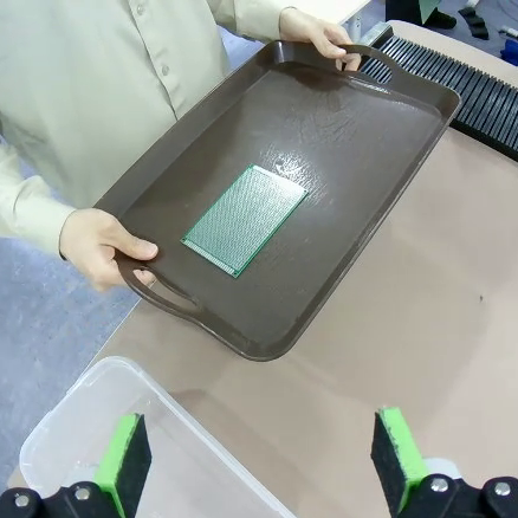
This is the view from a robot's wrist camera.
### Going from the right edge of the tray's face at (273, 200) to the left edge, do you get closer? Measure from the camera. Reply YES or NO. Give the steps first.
Normal (right, down, forward): x=-0.20, y=-0.44, z=-0.87
Result: NO

